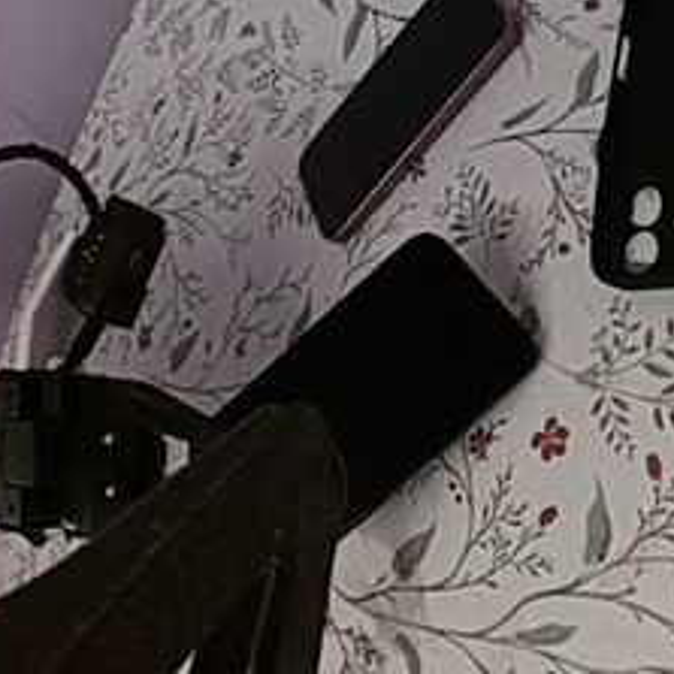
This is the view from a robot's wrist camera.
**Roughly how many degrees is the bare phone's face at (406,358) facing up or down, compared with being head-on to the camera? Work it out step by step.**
Normal (right, down, forward): [-0.36, -0.05, -0.93]
Result: 1° up

